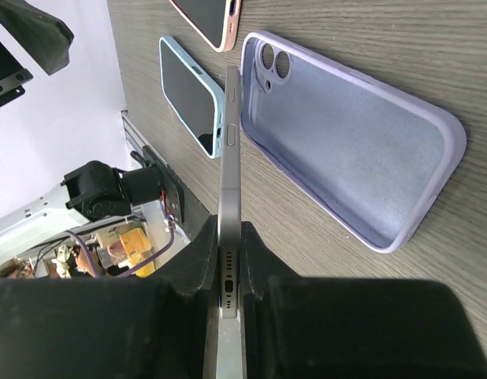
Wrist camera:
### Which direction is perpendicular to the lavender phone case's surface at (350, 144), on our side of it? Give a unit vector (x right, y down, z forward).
(-0.85, 0.27, -0.45)

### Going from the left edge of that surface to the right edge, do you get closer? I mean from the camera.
Yep.

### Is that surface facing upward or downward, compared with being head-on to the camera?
Down.

